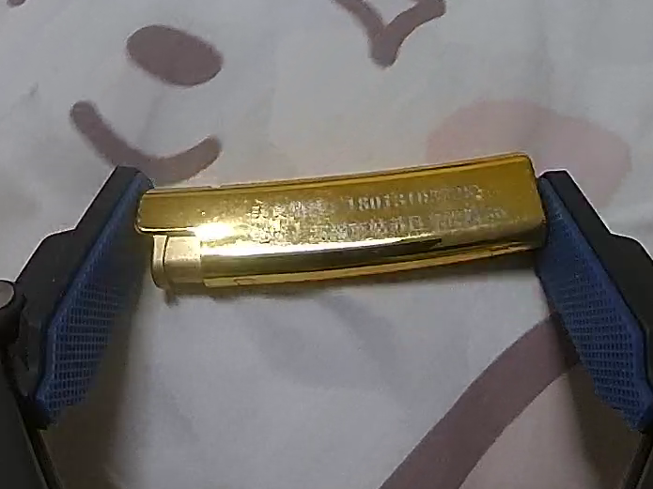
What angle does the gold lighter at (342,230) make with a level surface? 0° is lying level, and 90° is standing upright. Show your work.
Ends: right (545,201); left (136,242)
Axis, left to right (right, down, forward): x=1.00, y=-0.10, z=-0.01
Up: x=0.00, y=-0.28, z=-0.96
Result: 2°
